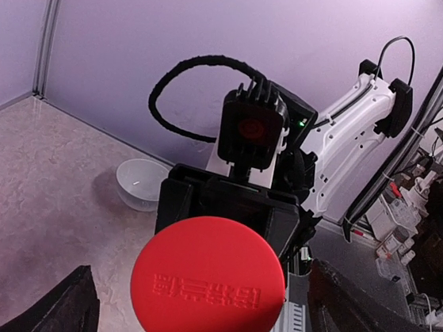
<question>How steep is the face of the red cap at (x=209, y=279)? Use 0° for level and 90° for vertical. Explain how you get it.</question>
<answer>Normal (right, down, forward): (-0.03, -0.19, -0.98)
Up: (0.39, -0.76, -0.52)
Result: 50 degrees</answer>
